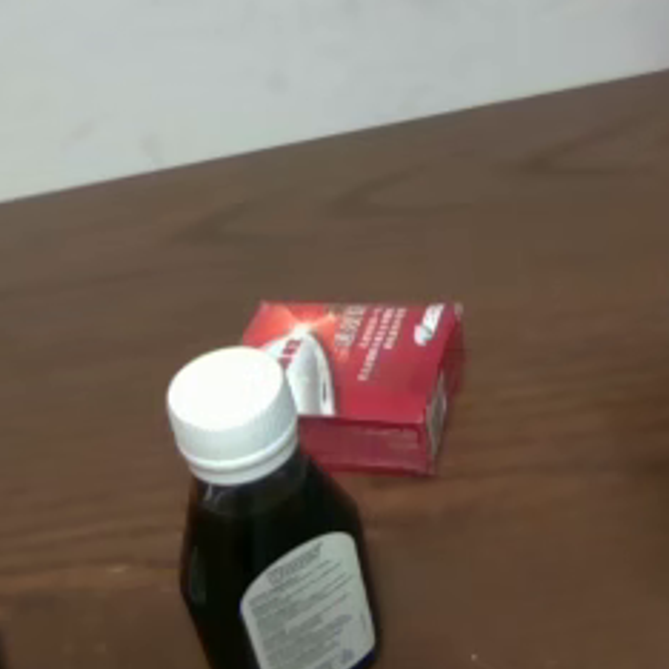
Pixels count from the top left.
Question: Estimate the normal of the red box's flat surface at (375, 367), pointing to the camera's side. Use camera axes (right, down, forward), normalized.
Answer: [-0.17, -0.70, -0.69]

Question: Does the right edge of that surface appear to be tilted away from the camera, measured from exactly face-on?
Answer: no

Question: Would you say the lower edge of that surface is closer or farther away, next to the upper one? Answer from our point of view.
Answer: closer

